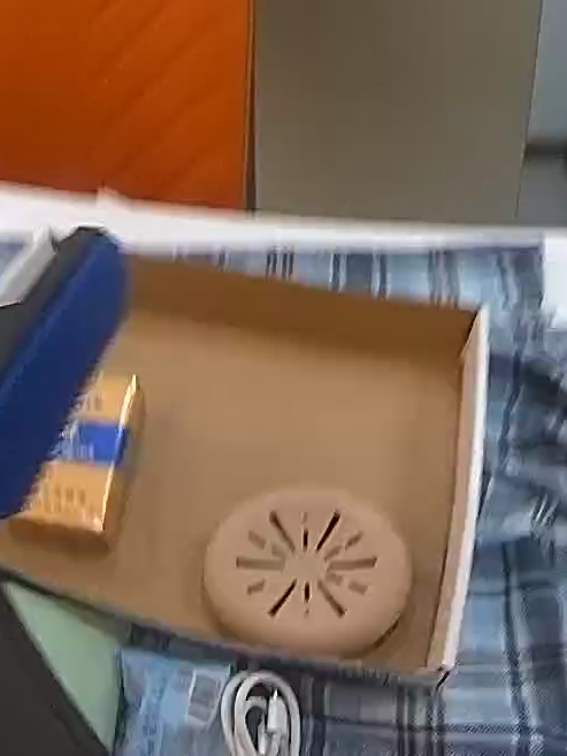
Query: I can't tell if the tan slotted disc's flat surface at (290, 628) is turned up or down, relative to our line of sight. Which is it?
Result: up
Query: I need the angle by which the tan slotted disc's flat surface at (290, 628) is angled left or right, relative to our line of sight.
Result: left by 5 degrees
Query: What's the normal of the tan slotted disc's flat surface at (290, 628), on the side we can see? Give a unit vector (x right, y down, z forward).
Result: [-0.07, -0.59, -0.81]
